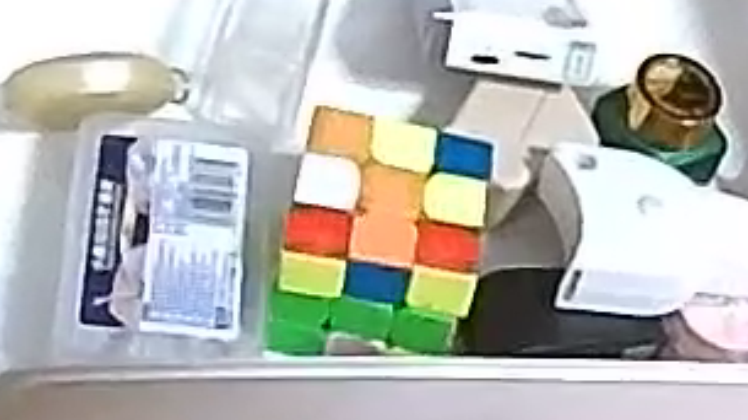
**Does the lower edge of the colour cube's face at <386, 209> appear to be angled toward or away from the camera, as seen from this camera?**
Toward

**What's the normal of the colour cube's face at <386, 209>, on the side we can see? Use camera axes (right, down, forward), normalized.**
[0.15, -0.62, -0.77]

